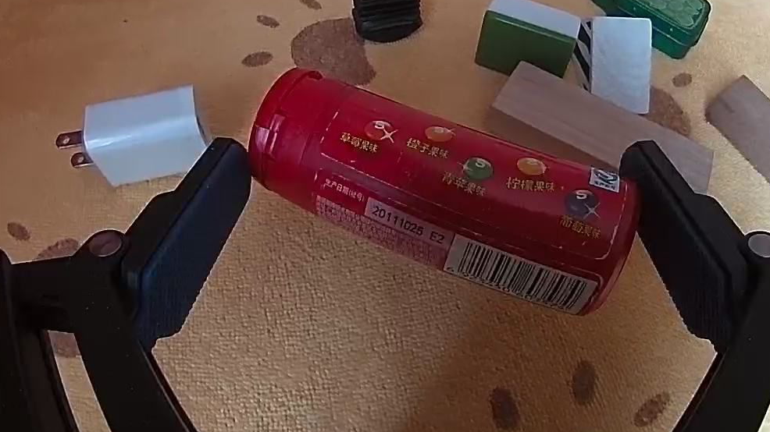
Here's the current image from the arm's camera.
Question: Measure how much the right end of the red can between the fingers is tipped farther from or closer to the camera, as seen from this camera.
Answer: Closer by 9 degrees

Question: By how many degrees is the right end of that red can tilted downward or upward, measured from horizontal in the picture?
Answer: Down by 21 degrees

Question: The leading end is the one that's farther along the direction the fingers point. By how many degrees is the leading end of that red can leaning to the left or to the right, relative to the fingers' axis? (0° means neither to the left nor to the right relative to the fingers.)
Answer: Left by 69 degrees

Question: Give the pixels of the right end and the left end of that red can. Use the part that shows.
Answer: x=628, y=256 and x=257, y=111

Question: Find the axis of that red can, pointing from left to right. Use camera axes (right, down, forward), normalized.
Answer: x=0.89, y=0.40, z=-0.21

